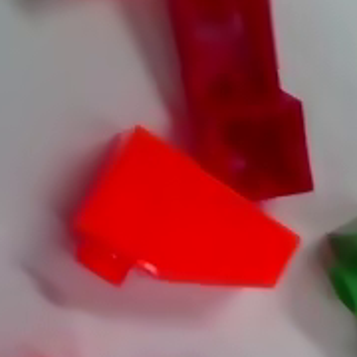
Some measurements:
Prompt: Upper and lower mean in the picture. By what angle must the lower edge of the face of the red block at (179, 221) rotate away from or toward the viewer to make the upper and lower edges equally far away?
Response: turn it 3 degrees away from the viewer

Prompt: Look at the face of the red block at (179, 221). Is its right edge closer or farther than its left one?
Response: farther

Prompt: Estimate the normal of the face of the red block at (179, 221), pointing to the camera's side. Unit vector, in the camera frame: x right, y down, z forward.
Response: (0.23, -0.08, -0.97)

